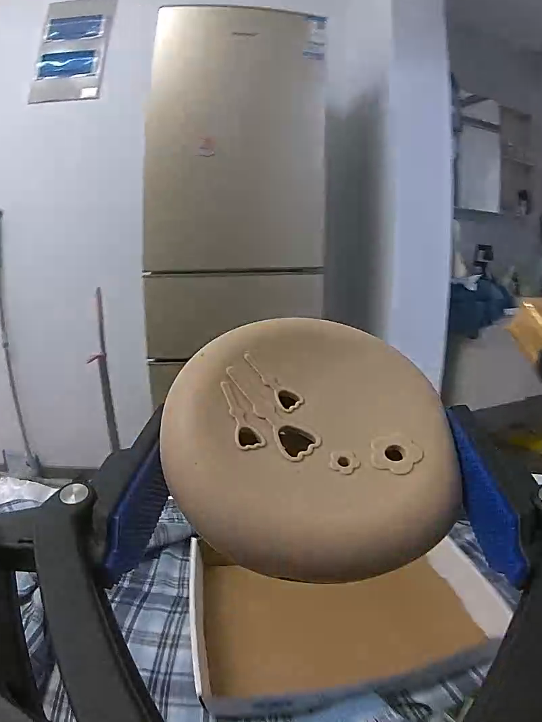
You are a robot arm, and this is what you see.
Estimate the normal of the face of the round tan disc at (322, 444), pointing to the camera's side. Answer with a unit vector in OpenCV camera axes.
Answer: x=0.04, y=-0.62, z=-0.78
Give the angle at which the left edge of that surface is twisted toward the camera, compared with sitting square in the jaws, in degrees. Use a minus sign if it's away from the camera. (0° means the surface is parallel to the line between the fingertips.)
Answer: 6
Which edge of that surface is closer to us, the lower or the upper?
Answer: The lower edge.
